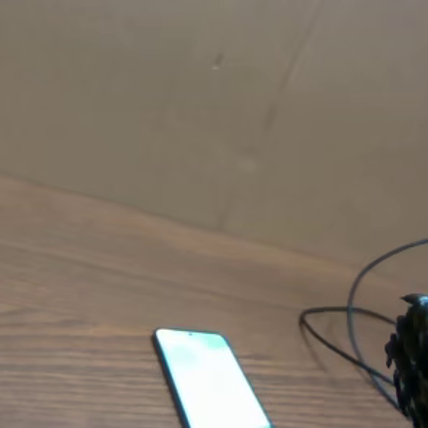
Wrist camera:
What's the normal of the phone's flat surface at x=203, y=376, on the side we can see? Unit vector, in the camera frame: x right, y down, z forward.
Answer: [0.38, -0.85, -0.38]
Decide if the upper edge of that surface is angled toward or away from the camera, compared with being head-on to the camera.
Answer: Away
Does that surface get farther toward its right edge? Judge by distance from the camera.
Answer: Yes
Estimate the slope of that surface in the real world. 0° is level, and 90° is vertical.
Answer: 1 deg
